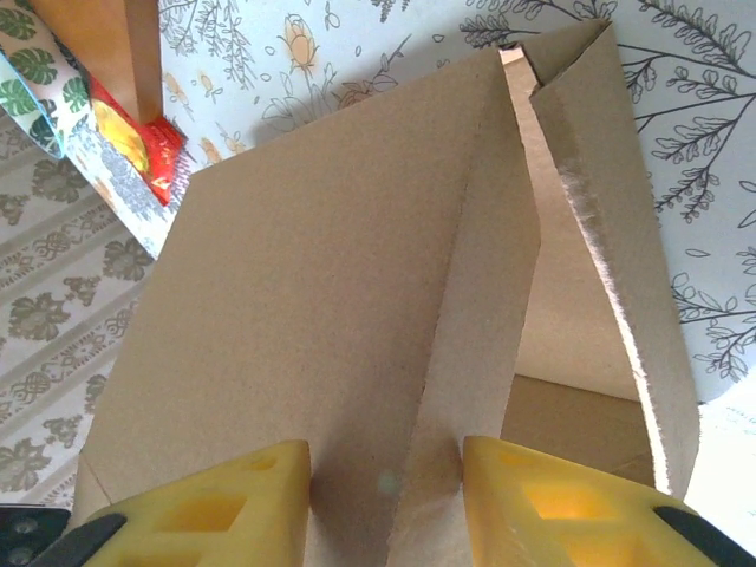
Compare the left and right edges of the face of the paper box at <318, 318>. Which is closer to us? the right edge
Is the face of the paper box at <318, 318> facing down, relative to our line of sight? no
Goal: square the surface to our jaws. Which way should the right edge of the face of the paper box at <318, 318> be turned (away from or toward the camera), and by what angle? turn it away from the camera by 42 degrees
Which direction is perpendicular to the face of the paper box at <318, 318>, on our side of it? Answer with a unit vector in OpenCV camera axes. x=-0.69, y=-0.34, z=-0.65
